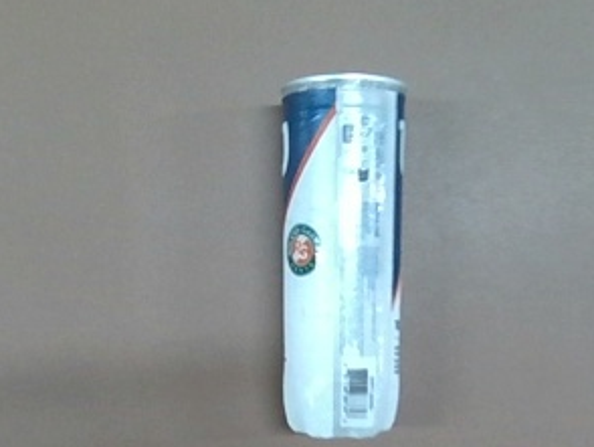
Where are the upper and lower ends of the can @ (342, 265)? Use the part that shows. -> (345, 74) and (339, 437)
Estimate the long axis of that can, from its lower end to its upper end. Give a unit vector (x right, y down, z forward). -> [0.00, -1.00, 0.02]
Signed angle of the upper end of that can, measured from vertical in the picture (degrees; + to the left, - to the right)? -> -1
